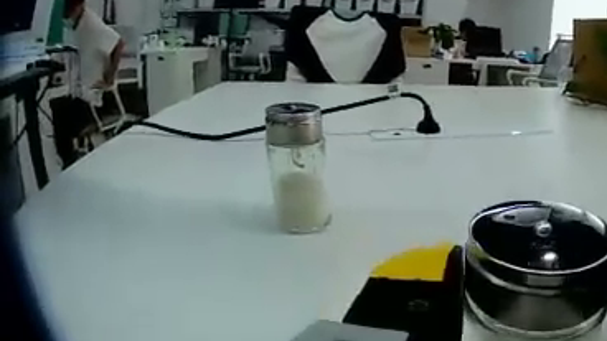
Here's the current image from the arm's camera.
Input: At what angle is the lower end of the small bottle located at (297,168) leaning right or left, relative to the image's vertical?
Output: 6° right
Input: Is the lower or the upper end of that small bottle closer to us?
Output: Upper
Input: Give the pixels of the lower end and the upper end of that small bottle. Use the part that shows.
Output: (306,232) and (293,103)
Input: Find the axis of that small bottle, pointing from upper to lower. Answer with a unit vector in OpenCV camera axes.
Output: x=0.07, y=0.94, z=0.33
